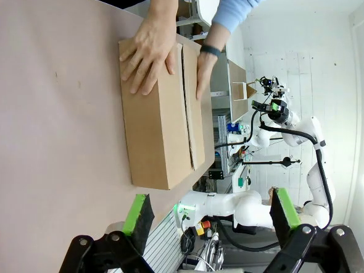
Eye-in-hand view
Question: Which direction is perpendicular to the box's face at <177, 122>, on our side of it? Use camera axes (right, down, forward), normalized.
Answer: x=0.90, y=0.00, z=-0.44

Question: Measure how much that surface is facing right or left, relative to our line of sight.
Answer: Right by 63°

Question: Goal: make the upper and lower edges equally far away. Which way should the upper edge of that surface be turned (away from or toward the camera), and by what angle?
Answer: Turn it toward the camera by 3°

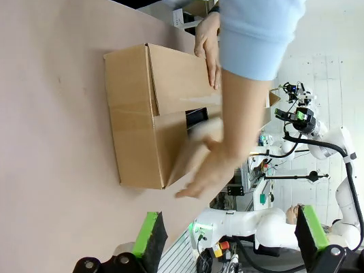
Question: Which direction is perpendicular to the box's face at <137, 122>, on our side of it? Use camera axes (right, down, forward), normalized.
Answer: x=-0.49, y=0.20, z=-0.85

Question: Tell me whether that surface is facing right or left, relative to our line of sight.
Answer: Left

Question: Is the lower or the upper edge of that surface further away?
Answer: The lower edge

